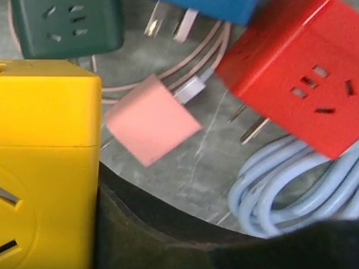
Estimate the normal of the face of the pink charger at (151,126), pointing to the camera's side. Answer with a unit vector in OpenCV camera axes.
(0.21, 0.40, -0.89)
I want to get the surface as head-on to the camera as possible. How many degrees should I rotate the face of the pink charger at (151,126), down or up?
Turn it 23° up
